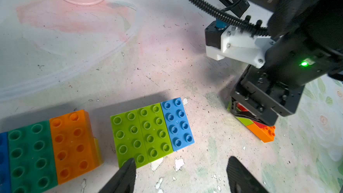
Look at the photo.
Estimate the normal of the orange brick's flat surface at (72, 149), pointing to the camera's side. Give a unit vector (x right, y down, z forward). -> [0.23, -0.27, -0.94]
